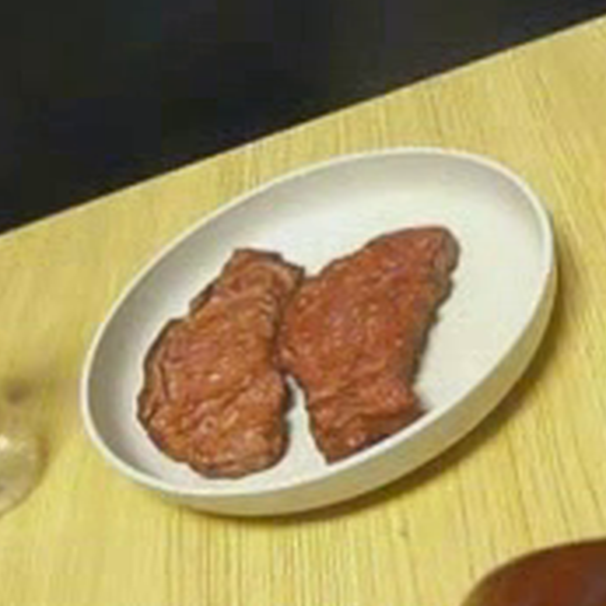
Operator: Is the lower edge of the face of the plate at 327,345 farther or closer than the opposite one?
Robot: Closer
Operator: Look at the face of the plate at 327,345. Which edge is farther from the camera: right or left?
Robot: Left
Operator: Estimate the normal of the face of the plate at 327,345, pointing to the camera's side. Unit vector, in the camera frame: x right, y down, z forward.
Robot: x=-0.41, y=-0.71, z=-0.58
